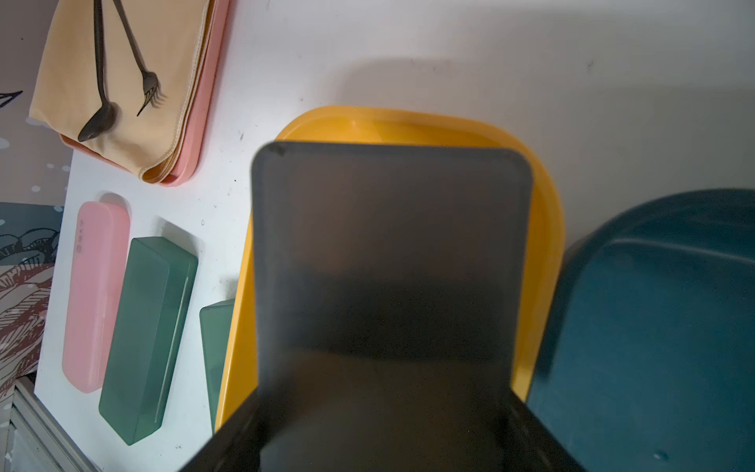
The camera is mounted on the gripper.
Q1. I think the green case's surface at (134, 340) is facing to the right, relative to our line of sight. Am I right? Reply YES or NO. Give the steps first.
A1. Normal (right, down, forward): x=-0.32, y=0.01, z=-0.95
Result: NO

